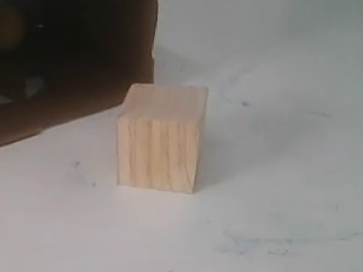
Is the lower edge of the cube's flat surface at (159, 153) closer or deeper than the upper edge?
Deeper

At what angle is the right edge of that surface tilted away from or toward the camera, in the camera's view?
Toward the camera by 8°

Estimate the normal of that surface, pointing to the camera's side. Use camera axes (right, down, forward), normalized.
x=-0.10, y=0.43, z=-0.90

